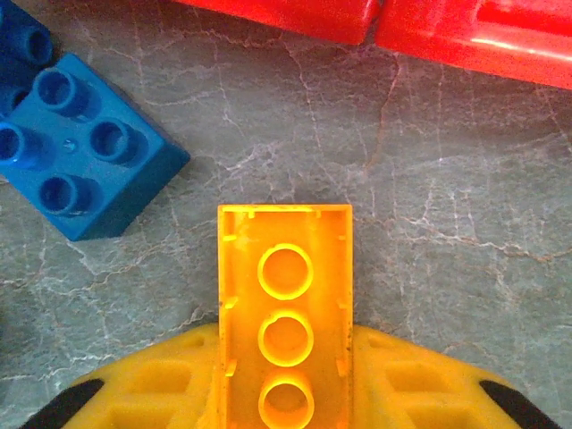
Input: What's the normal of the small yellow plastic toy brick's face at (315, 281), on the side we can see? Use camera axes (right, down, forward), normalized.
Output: x=-0.02, y=-0.01, z=-1.00
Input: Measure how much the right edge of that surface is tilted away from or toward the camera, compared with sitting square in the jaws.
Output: 1° toward the camera.
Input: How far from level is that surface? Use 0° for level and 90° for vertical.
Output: 1°.
